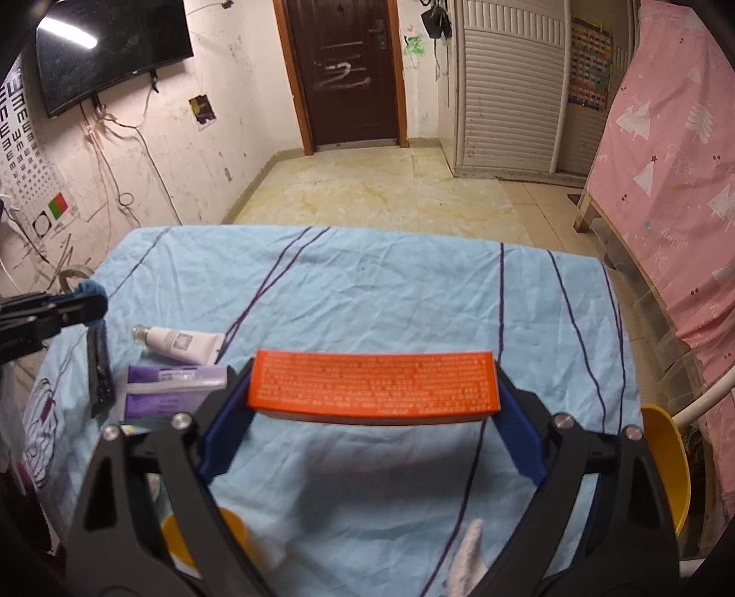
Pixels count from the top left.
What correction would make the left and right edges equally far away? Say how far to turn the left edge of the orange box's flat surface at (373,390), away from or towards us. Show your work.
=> Normal (right, down, forward): (-0.03, -0.57, -0.82)
Result: turn it towards us by 1 degree
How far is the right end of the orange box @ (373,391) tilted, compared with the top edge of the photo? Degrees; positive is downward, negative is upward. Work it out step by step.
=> Ends: right (498,382); left (248,385)
Result: -1
